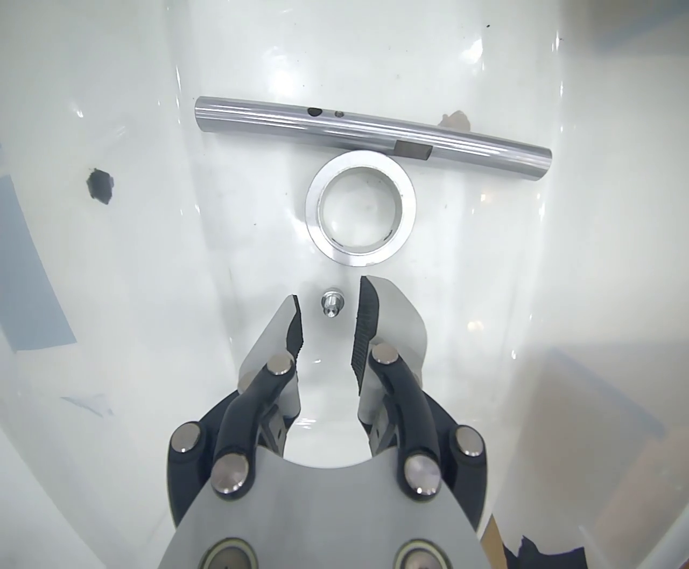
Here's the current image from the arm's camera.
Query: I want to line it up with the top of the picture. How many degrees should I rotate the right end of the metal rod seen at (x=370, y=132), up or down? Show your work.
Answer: Ends: right (x=549, y=165); left (x=194, y=109)
Result: Turn it 9 degrees up
